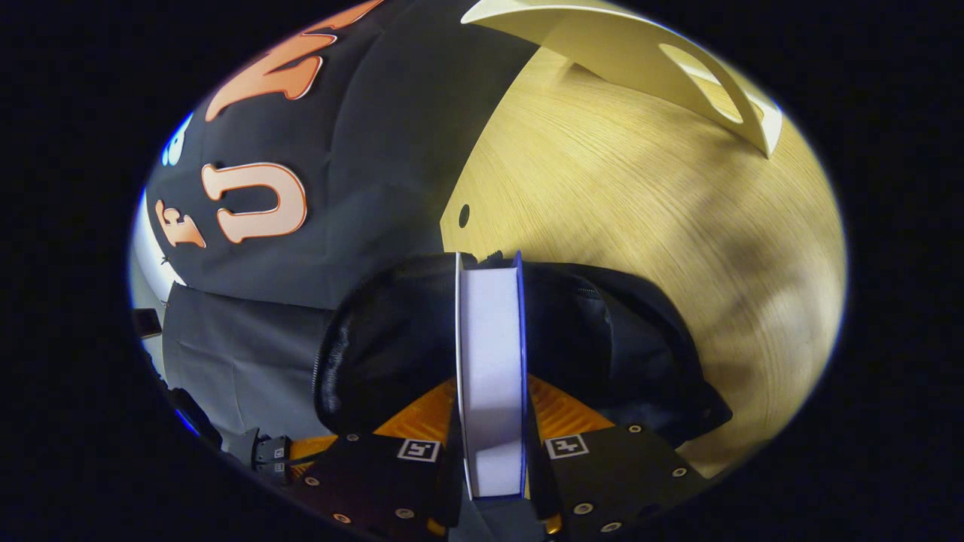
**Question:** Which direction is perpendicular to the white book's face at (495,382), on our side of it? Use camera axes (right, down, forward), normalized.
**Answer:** [-0.01, -0.31, -0.95]

